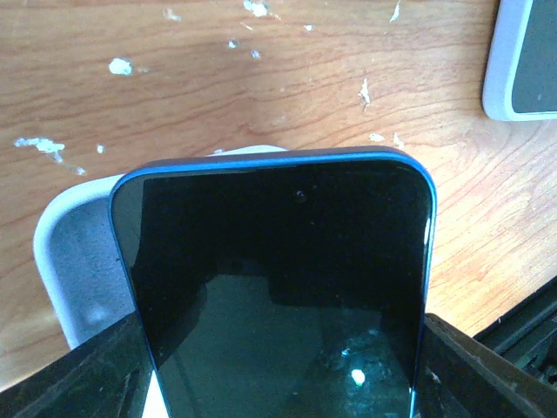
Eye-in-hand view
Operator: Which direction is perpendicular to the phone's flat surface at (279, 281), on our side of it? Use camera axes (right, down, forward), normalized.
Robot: x=-0.01, y=0.32, z=-0.95
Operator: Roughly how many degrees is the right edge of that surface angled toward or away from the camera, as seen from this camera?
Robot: Toward by 1°.
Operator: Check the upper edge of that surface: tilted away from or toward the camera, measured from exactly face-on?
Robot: Toward.
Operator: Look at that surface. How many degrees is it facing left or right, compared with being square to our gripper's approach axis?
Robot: 0°.
